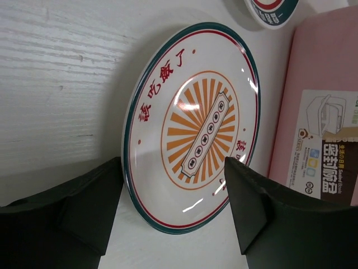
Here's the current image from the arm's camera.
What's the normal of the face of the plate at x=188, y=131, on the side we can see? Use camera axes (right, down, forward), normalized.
[0.70, 0.20, -0.68]

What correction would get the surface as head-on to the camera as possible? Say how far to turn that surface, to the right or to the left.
Turn it left by 48 degrees

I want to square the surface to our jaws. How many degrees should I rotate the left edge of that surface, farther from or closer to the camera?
Turn it farther from the camera by 45 degrees

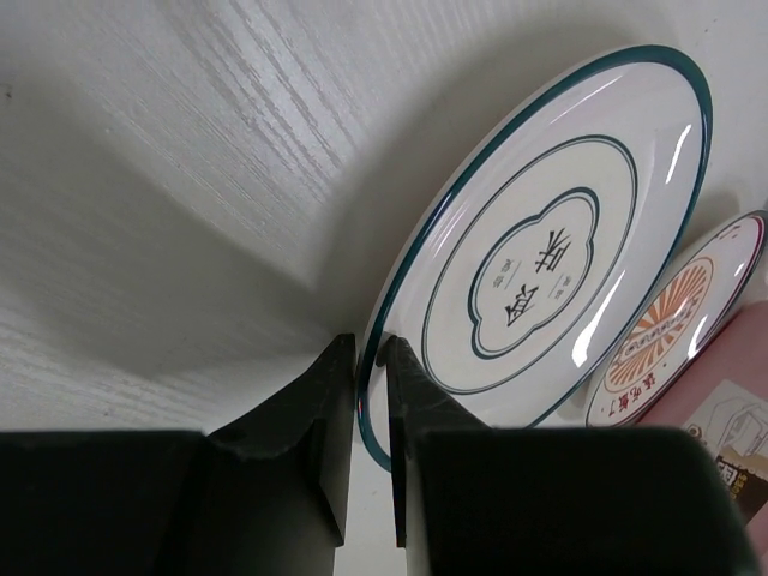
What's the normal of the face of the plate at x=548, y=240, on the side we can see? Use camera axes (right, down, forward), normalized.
[0.53, 0.54, -0.65]

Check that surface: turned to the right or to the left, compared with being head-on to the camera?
Right

